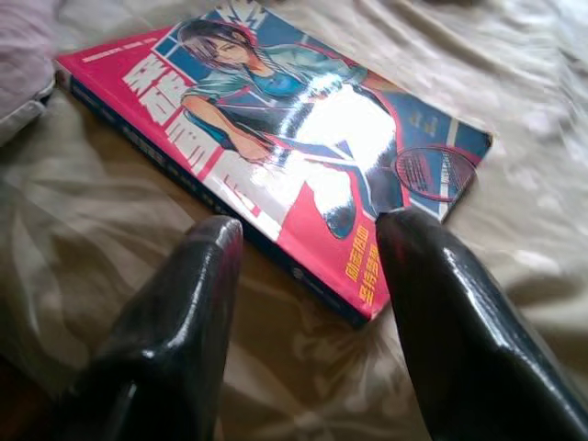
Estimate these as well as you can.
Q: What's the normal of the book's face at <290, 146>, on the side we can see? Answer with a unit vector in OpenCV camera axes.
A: (0.20, -0.56, -0.81)
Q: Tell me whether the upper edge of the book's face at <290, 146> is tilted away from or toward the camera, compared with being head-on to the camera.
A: Away
